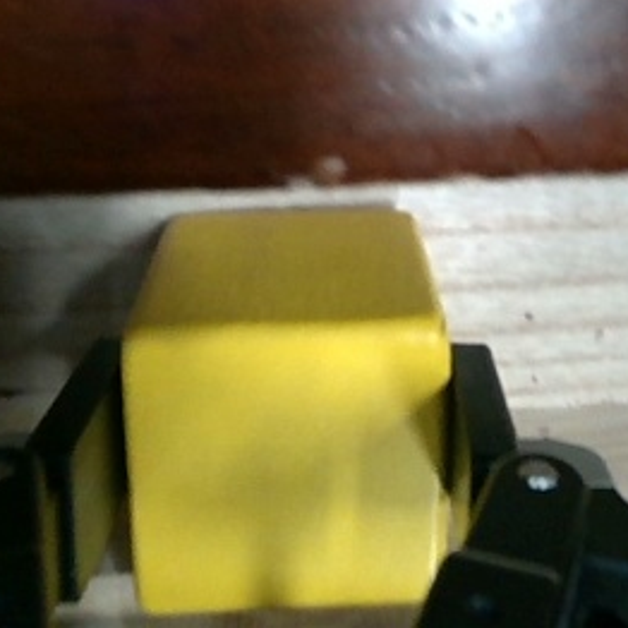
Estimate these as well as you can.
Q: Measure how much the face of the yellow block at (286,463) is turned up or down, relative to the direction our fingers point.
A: down by 1°
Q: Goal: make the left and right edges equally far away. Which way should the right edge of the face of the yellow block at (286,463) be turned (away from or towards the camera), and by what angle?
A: turn it away from the camera by 1°
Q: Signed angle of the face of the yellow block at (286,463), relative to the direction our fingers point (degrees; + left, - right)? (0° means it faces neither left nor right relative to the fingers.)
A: -2
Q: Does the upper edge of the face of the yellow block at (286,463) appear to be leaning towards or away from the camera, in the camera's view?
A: towards
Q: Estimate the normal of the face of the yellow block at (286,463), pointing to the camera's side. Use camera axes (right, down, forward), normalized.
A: x=0.00, y=0.40, z=-0.92
